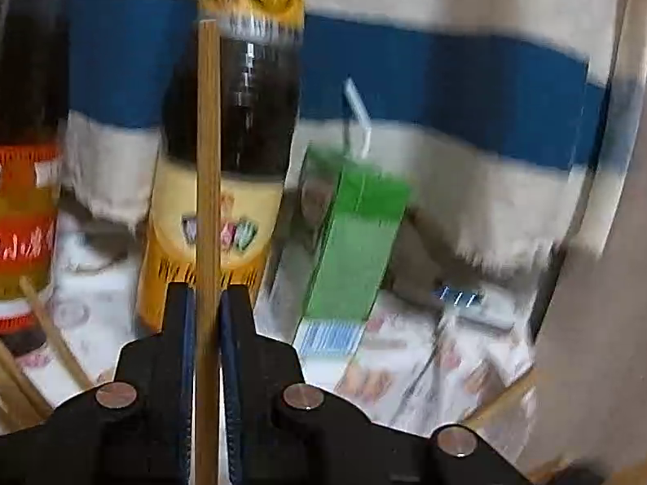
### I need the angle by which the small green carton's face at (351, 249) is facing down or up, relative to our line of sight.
24 degrees down

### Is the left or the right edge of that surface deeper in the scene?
Right

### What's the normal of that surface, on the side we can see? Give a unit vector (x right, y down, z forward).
(0.29, 0.37, -0.88)

